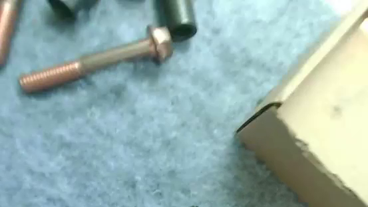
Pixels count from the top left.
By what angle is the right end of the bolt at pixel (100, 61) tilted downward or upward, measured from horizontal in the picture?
Up by 18°.
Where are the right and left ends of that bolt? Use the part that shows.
(171, 38) and (21, 87)
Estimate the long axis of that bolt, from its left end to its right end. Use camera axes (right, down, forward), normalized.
[0.92, -0.35, 0.19]
